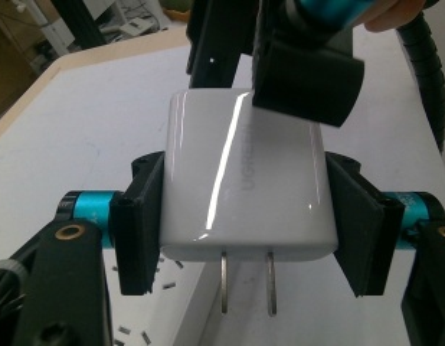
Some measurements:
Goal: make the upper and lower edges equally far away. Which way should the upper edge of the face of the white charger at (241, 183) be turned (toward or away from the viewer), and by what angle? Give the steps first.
Normal (right, down, forward): [-0.02, -0.41, -0.91]
Result: Turn it toward the viewer by 22 degrees.
